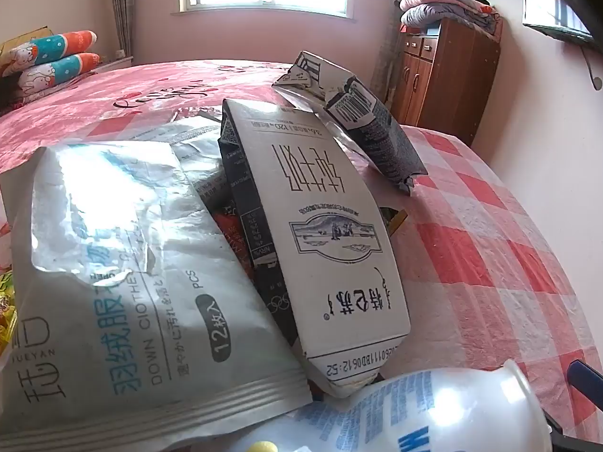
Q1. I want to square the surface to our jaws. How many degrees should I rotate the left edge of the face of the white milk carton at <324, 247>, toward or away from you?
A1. turn it 12° away from me

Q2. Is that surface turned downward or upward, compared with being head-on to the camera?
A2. upward

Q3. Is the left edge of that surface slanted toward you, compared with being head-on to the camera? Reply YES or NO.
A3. YES

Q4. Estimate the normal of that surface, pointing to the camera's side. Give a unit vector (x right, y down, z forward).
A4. [0.39, -0.54, -0.75]

